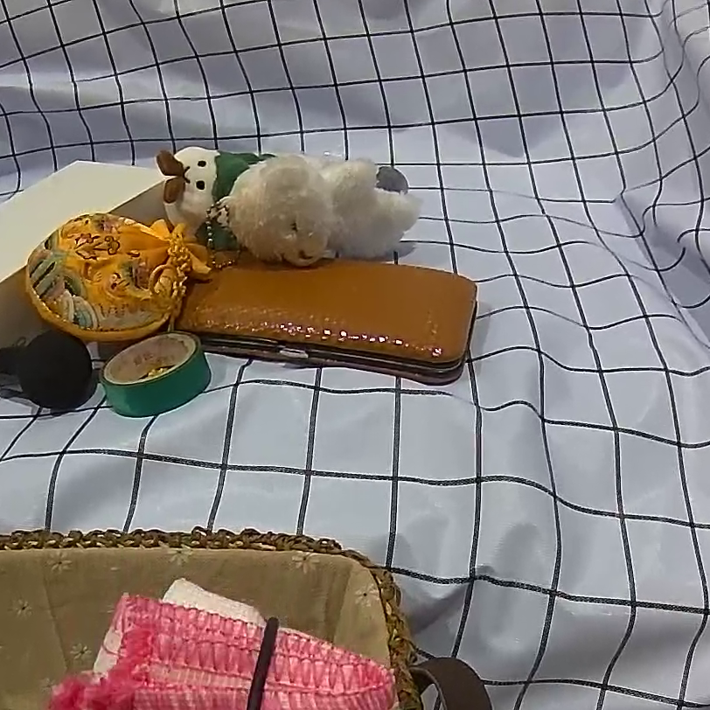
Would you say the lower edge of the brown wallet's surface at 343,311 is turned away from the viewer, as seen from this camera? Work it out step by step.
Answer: Normal (right, down, forward): (-0.01, -0.77, -0.64)
Result: no
